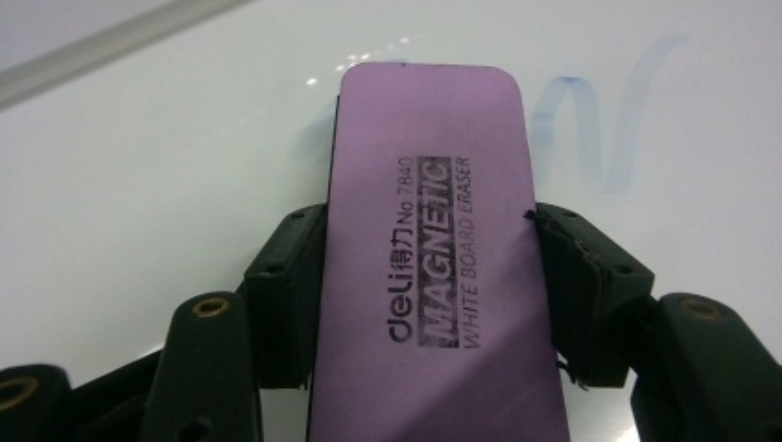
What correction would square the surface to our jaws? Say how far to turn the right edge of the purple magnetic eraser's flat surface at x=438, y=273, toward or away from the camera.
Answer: Turn it toward the camera by 3 deg.
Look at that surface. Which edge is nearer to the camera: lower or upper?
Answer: Lower.
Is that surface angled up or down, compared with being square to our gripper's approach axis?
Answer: Up.
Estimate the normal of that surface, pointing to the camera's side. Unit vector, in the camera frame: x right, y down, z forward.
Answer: x=0.06, y=-0.37, z=-0.93
